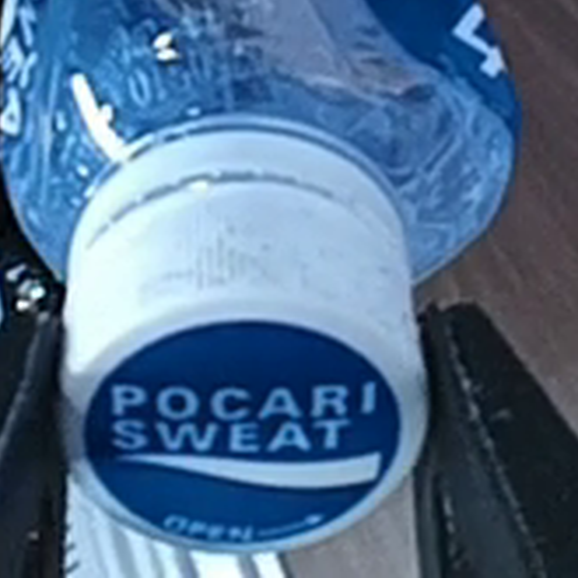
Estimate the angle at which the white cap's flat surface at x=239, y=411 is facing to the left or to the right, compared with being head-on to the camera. to the right by 1°
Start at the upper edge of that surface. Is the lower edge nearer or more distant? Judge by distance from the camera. more distant
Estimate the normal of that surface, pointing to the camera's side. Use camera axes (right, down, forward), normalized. (0.05, 0.59, -0.80)
